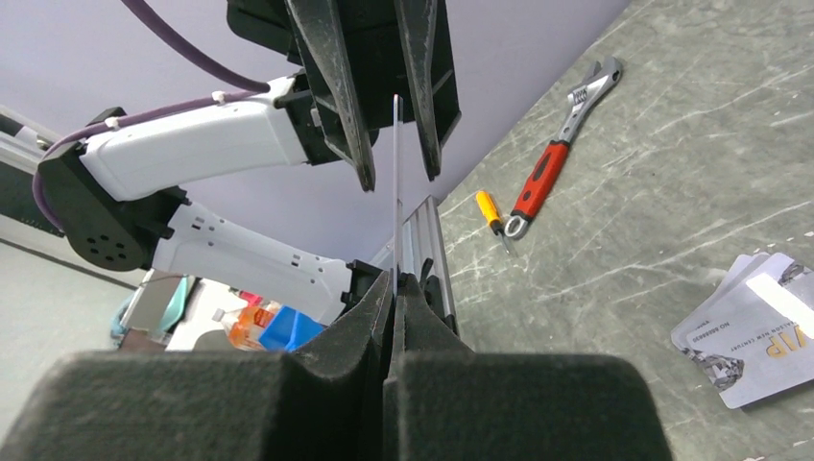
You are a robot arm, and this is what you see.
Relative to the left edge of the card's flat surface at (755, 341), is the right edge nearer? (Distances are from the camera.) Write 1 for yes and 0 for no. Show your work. Normal (right, down, forward): x=-0.80, y=-0.45, z=-0.41
Result: 1
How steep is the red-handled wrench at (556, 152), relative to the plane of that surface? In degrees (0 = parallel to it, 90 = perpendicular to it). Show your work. Ends: lower (509, 237); upper (608, 55)
Axis, upper to lower (right, down, forward): x=-0.49, y=0.87, z=-0.03
Other normal: x=-0.80, y=-0.45, z=-0.41
Result: 0 deg
